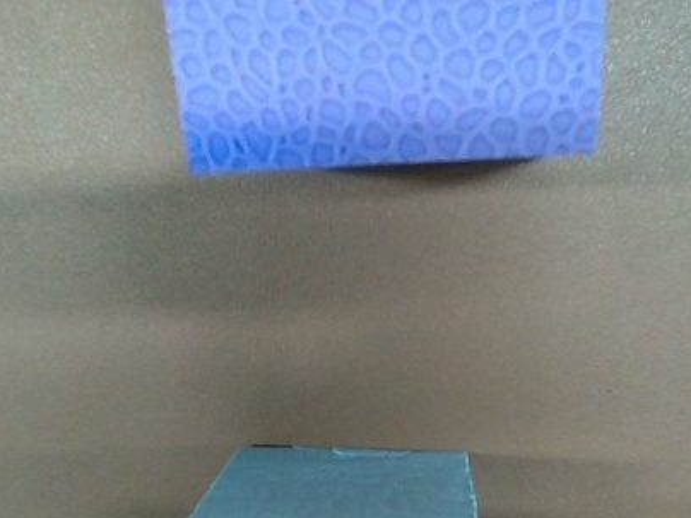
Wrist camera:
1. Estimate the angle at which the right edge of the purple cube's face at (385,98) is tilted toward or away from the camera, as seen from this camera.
Toward the camera by 6 deg.
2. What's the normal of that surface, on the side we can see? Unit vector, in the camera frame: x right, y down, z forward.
[-0.16, 0.13, -0.98]
